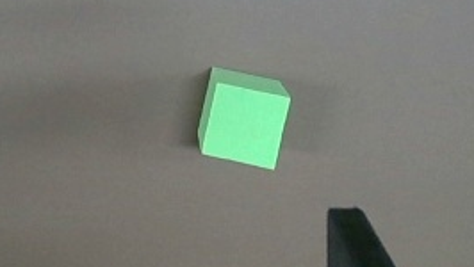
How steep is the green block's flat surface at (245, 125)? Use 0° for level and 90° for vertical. 1 deg
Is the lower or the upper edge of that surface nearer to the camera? upper
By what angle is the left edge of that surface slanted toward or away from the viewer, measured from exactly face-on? toward by 6 deg
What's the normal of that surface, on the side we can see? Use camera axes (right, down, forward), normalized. (0.10, 0.29, -0.95)
